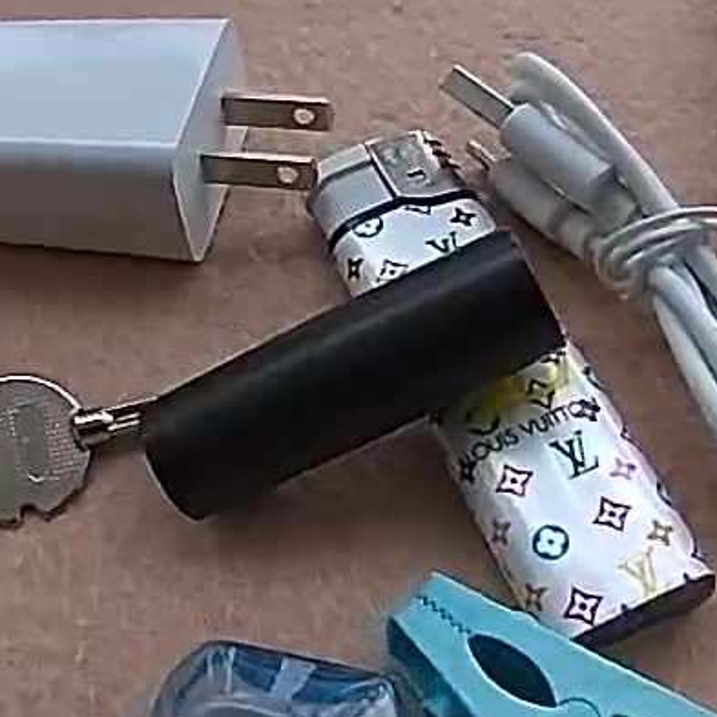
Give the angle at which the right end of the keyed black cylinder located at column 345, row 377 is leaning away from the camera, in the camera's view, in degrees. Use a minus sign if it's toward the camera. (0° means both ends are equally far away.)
-7

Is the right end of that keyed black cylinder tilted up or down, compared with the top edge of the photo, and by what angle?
26° up

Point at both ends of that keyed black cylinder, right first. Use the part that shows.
column 539, row 285 and column 151, row 471

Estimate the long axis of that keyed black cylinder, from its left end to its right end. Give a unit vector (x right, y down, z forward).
(0.90, -0.43, -0.10)

